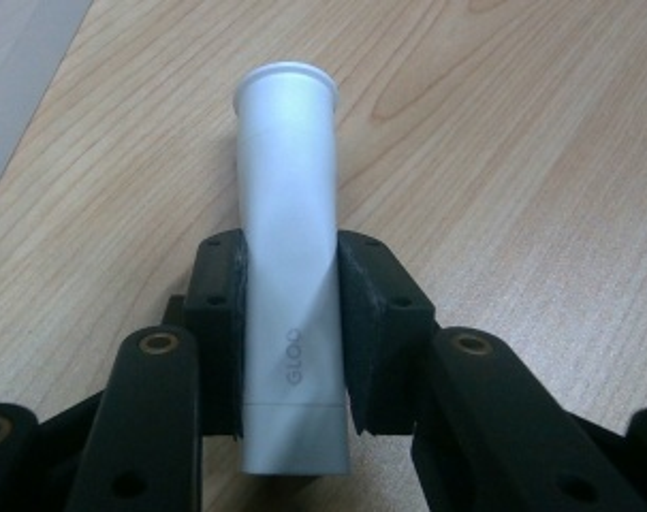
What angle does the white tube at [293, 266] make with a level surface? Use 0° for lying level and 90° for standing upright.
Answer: 8 degrees.
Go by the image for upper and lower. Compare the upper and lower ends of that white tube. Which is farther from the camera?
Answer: The upper end.
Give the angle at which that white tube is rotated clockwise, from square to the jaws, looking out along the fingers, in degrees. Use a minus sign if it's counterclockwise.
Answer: 0
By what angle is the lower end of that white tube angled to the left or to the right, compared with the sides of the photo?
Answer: To the right by 2 degrees.
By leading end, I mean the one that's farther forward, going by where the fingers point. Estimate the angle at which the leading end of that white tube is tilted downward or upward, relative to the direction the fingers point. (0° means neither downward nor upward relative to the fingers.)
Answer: Upward by 57 degrees.
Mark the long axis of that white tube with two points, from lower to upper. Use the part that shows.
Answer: [298, 475] and [286, 62]
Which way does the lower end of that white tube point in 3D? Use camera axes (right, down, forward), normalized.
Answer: x=0.04, y=0.96, z=-0.26
